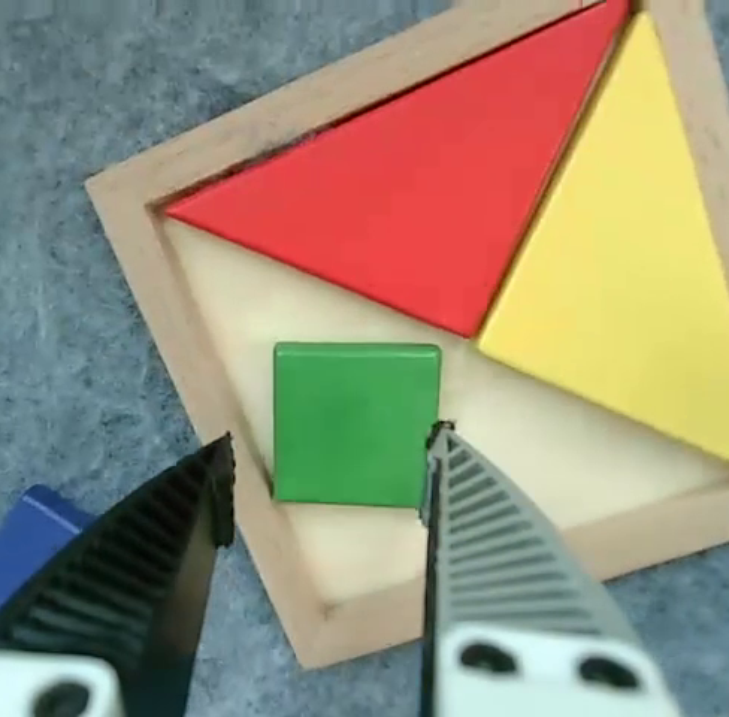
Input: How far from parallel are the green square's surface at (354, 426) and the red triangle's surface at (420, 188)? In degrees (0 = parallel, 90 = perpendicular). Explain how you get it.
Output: Normal (right, down, forward): x=-0.01, y=0.20, z=-0.98
Other normal: x=0.03, y=0.20, z=-0.98
Result: 2°
